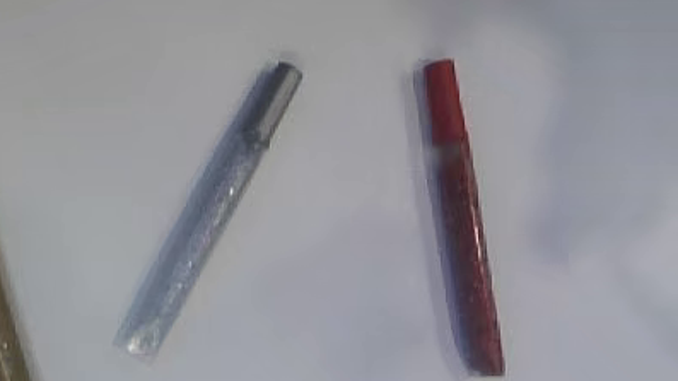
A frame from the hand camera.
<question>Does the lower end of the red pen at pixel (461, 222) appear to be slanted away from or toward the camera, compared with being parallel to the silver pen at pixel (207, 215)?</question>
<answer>away</answer>
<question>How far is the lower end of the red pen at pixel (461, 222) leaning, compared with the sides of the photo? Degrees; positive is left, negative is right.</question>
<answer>-9</answer>
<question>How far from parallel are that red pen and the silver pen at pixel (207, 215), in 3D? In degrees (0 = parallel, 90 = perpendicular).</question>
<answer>39 degrees</answer>
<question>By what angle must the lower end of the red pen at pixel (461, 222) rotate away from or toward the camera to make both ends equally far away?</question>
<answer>turn it away from the camera by 1 degree</answer>
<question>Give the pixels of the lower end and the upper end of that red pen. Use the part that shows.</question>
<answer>(485, 377) and (438, 61)</answer>
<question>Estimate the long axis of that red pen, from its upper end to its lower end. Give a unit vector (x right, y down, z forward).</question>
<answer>x=0.18, y=0.98, z=-0.08</answer>
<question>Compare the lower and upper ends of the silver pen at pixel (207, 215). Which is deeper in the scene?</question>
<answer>upper</answer>
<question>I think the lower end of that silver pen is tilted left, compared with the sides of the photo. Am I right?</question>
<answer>yes</answer>
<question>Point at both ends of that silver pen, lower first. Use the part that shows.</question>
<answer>(133, 355) and (288, 63)</answer>
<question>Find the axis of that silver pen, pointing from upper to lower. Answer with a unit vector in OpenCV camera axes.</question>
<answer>x=-0.43, y=0.85, z=-0.29</answer>
